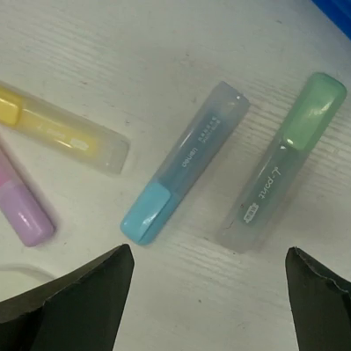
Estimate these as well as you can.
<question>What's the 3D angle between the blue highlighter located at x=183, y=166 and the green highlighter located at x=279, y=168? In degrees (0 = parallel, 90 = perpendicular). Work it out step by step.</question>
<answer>Ends: upper x=238, y=91; lower x=130, y=239
Axis, lower to upper (right, down, forward): (0.58, -0.80, -0.15)
Other ends: upper x=332, y=77; lower x=231, y=250
Other axis, lower to upper: (0.41, -0.86, -0.29)
Result: 13 degrees</answer>
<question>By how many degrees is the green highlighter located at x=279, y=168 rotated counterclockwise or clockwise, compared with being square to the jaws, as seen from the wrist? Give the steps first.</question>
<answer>Ends: upper x=332, y=77; lower x=231, y=250
Axis, lower to upper (right, down, forward): (0.41, -0.86, -0.29)
Fingers: (0.10, -0.70, 0.71)
Result: clockwise by 30 degrees</answer>
